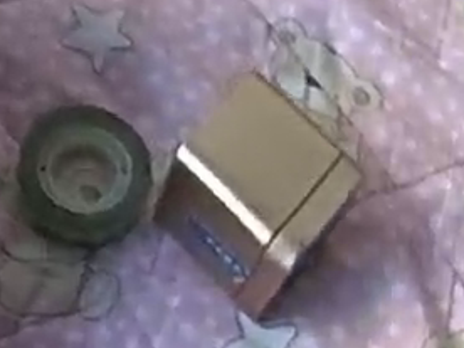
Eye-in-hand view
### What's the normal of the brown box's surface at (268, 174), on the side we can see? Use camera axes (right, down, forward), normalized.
[0.21, -0.46, -0.86]

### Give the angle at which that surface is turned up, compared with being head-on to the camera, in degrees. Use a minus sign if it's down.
28

